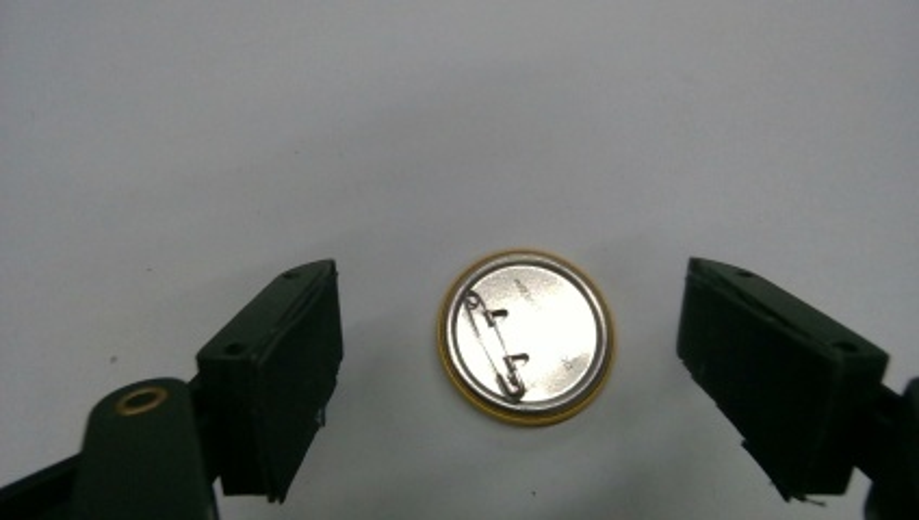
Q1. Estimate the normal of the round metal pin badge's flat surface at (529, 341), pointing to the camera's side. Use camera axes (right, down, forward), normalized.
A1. x=0.03, y=-0.40, z=-0.91

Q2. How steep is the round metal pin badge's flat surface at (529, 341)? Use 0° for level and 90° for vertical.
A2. 1 degree

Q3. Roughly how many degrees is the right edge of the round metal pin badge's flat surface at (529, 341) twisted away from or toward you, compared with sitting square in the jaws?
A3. away by 2 degrees

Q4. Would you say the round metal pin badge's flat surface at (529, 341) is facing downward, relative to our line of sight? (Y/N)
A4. N

